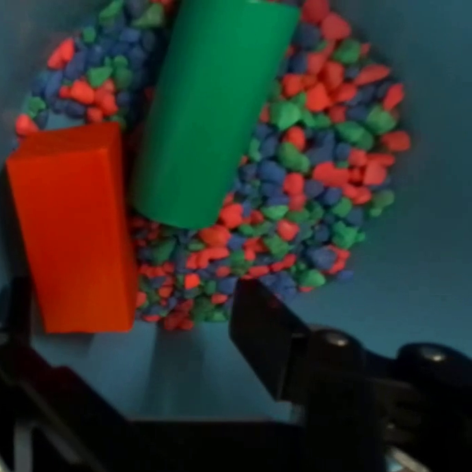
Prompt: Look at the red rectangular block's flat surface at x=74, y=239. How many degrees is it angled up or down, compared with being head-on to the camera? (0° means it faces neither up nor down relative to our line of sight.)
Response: Down by 25 degrees

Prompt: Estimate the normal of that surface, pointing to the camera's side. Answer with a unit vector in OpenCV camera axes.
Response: (0.14, 0.42, -0.90)

